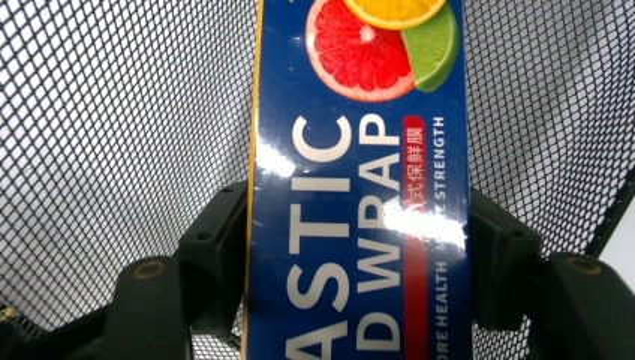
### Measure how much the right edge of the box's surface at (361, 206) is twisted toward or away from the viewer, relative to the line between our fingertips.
toward by 2°

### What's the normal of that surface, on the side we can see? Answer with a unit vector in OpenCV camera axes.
(-0.03, -0.11, -0.99)

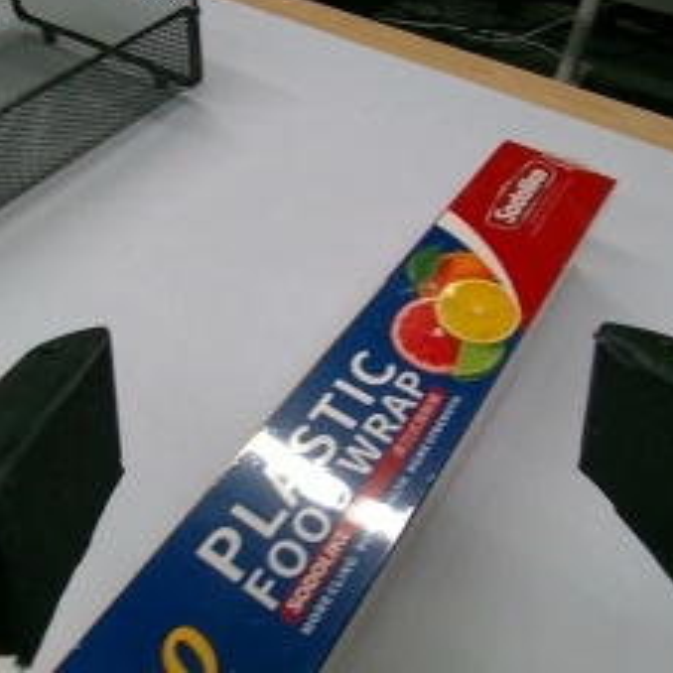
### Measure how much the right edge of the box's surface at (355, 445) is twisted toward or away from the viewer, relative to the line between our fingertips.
away by 1°

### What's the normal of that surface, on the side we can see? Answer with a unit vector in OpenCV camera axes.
(0.07, -0.62, -0.78)

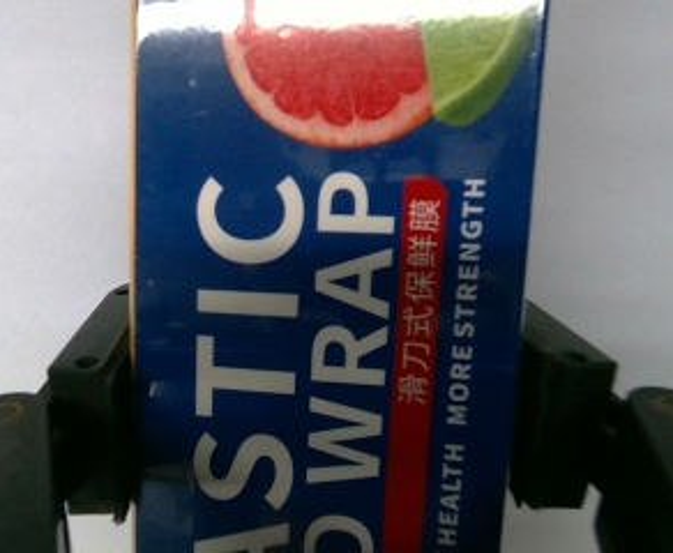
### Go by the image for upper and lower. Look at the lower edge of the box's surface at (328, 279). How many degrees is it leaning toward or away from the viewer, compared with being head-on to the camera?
away by 7°

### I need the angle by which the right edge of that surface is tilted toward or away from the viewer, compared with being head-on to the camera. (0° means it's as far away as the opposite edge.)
toward by 1°

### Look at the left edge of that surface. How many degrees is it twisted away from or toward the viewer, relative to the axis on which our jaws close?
away by 8°

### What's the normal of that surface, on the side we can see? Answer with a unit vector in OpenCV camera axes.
(0.00, 0.11, -0.99)

